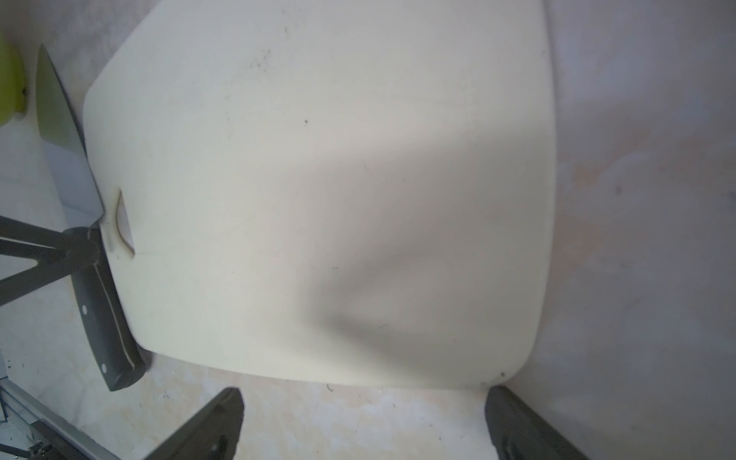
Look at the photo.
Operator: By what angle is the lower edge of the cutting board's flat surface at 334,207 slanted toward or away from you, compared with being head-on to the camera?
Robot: 5° away from me
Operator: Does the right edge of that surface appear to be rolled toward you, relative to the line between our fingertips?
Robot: Yes
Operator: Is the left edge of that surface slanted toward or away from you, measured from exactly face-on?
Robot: Away from me
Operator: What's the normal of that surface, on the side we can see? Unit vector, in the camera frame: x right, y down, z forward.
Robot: x=-0.41, y=0.14, z=-0.90
